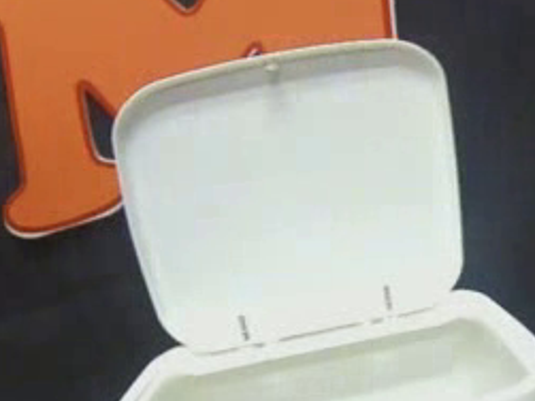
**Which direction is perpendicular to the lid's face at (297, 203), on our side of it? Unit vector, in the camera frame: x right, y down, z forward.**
[-0.05, 0.09, -1.00]

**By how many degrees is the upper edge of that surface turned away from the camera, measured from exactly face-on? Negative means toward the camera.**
-5

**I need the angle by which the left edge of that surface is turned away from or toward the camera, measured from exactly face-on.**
0°.

